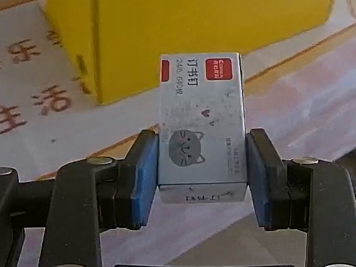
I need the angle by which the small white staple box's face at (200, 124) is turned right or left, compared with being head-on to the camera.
0°
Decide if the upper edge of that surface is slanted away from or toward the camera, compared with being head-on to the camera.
Away
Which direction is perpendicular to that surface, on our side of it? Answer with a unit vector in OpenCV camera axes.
(-0.04, -0.44, -0.90)
